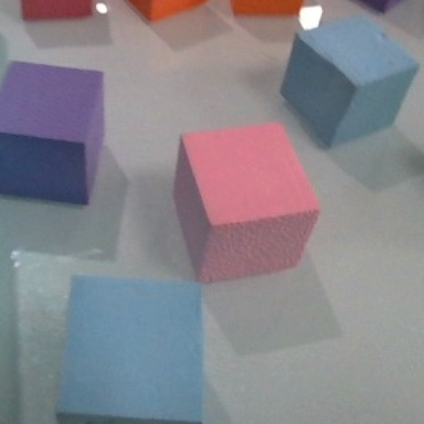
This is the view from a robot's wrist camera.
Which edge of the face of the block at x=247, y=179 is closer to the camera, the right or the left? left
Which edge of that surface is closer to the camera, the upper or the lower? lower
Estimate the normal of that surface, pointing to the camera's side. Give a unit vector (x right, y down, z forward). x=0.12, y=-0.55, z=-0.82
